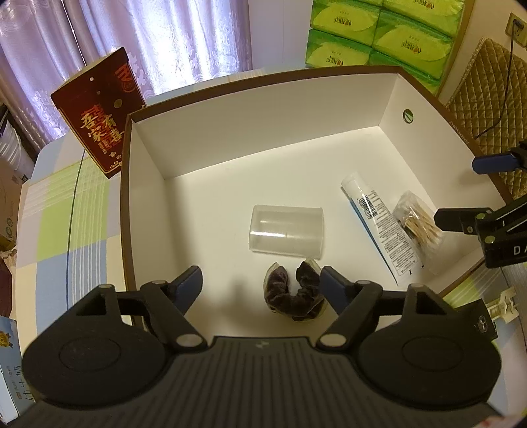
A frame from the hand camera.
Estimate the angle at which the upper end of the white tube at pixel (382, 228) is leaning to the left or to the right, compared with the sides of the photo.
Left by 33 degrees.
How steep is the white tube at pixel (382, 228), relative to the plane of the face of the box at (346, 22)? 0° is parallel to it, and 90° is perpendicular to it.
17 degrees.
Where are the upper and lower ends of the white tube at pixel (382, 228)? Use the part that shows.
(346, 176) and (414, 281)
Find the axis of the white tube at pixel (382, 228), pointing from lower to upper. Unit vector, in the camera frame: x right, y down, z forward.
(-0.51, -0.82, 0.26)
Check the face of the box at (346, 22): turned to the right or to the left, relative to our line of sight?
Left.
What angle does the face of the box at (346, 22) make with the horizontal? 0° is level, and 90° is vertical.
79 degrees.
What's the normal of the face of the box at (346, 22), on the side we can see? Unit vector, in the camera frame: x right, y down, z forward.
(-0.63, 0.58, -0.52)
